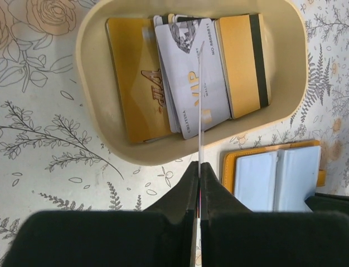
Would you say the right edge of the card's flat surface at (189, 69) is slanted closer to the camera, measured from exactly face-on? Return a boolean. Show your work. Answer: Normal (right, down, forward): [0.51, 0.12, -0.85]
Result: False
